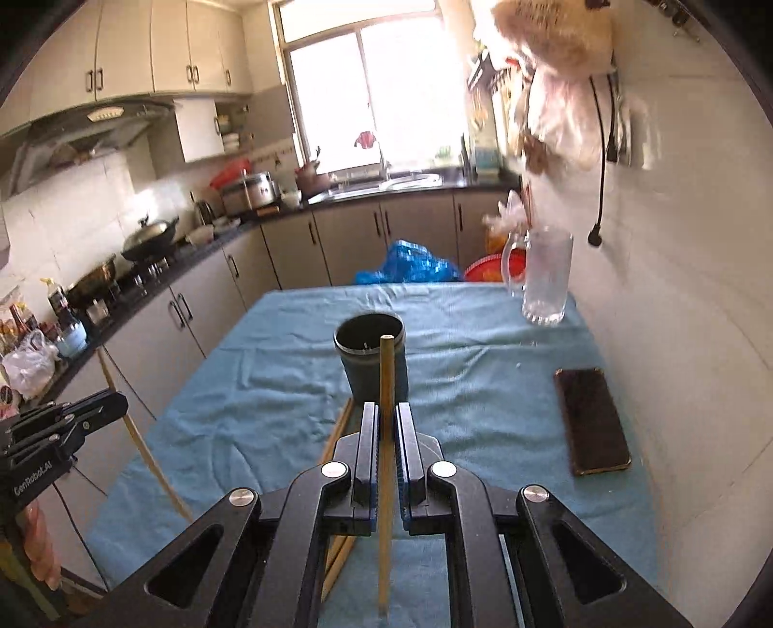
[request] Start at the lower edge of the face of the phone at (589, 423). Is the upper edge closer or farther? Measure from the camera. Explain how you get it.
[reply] Normal (right, down, forward): x=-0.21, y=-0.83, z=-0.51
Result: farther
